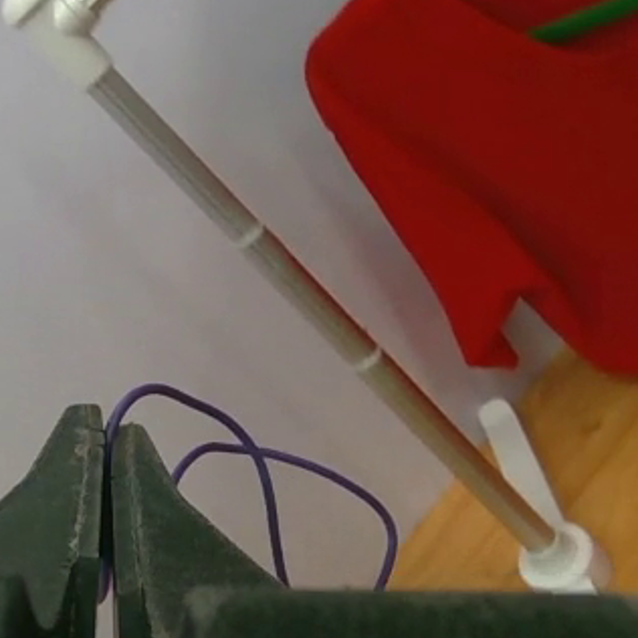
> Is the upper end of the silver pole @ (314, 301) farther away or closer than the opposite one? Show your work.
Ends: upper (98, 78); lower (547, 546)
Axis, lower to upper (right, down, forward): (-0.61, -0.65, -0.46)
Result: Closer
